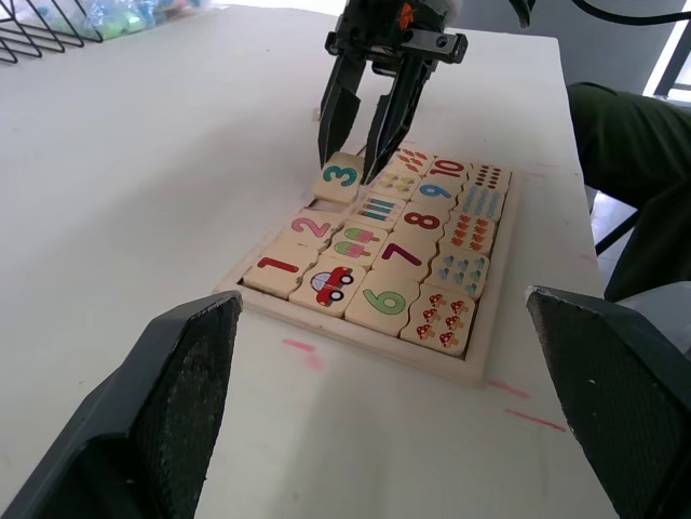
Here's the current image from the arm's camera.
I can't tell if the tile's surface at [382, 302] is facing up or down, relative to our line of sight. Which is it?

Up.

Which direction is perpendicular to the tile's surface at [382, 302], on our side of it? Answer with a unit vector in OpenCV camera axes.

x=0.03, y=-0.76, z=-0.65

